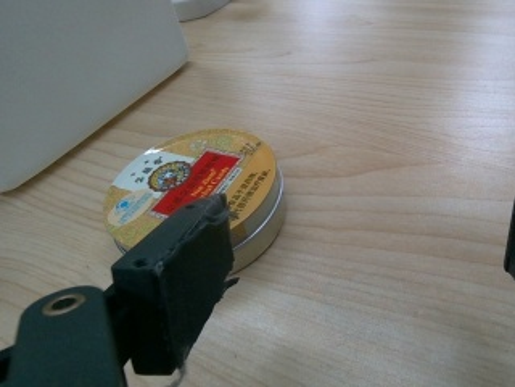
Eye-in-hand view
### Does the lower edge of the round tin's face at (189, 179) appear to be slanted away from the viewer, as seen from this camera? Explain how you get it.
Normal (right, down, forward): [-0.26, -0.68, -0.69]
Result: No

